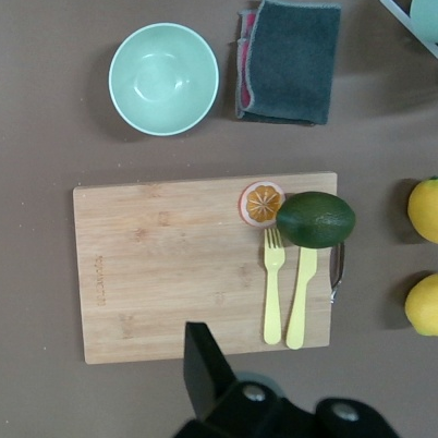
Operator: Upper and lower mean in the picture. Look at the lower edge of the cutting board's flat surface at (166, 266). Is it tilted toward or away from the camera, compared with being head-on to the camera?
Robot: Away.
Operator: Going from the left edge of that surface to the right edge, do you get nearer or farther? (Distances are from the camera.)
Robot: Farther.
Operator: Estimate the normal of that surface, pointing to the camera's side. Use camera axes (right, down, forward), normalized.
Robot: (0.29, 0.26, -0.92)
